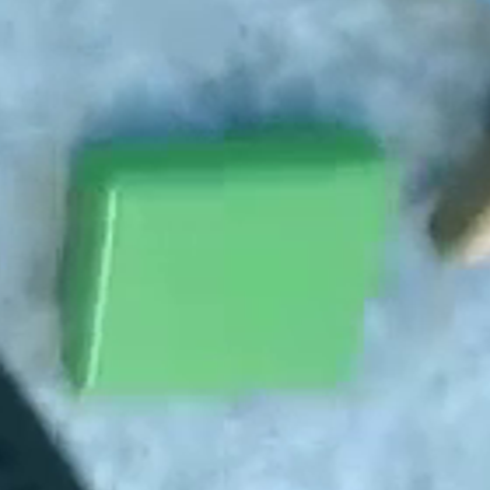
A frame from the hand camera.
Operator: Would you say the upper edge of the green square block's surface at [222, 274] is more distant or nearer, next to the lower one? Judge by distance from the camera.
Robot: Nearer.
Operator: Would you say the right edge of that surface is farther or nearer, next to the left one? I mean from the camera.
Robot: Farther.
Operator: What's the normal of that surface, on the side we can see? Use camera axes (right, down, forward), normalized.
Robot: [0.36, 0.63, -0.69]
